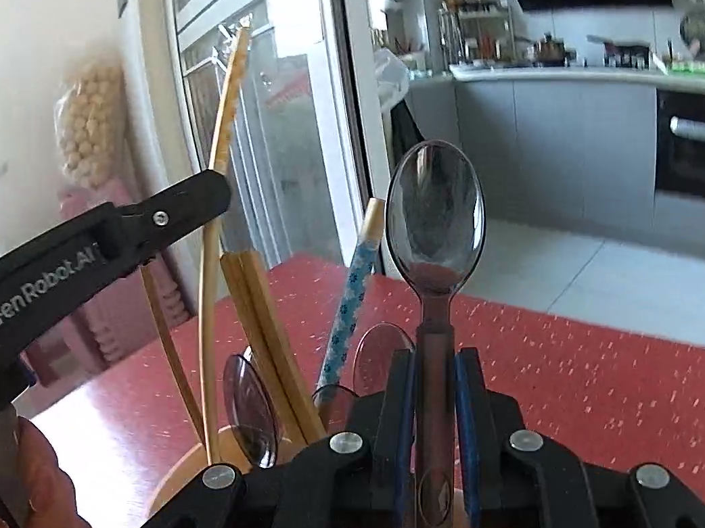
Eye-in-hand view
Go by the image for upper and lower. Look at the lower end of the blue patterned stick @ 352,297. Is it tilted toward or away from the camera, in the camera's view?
away from the camera

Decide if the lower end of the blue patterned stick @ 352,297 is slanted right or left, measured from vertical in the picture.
left

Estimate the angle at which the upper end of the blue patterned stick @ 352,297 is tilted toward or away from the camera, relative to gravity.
away from the camera by 16 degrees

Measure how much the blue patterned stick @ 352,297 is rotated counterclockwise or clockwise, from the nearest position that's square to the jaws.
clockwise by 18 degrees

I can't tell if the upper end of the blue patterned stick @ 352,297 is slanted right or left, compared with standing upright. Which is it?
right

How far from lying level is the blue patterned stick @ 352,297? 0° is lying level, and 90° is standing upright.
57 degrees

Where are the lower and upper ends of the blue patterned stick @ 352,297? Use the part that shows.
324,394 and 382,200

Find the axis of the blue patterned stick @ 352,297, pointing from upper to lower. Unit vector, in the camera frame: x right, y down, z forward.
x=-0.30, y=0.95, z=0.10

